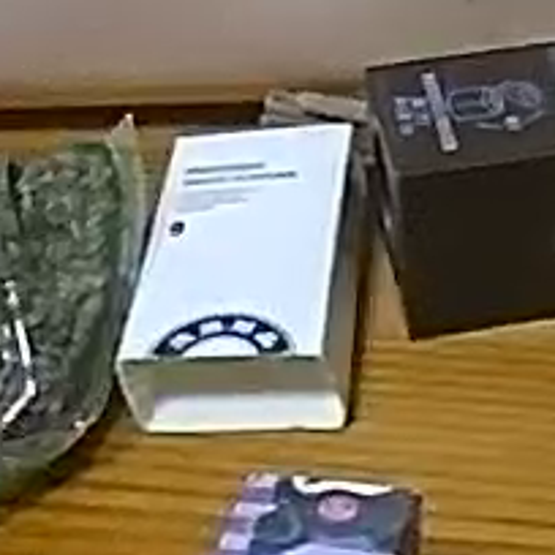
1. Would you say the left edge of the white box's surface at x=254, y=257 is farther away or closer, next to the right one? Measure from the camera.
Farther away
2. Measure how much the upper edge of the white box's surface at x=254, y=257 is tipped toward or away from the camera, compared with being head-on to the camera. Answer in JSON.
{"direction": "away", "degrees": 52}
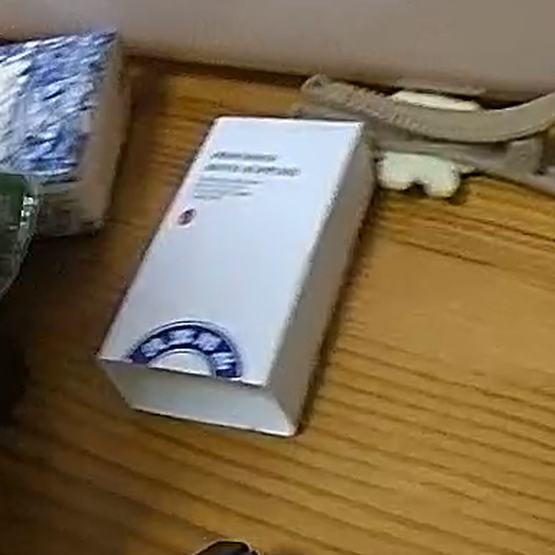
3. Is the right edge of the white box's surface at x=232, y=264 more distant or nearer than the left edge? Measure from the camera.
Nearer
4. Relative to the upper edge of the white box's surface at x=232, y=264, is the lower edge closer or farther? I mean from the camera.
Closer
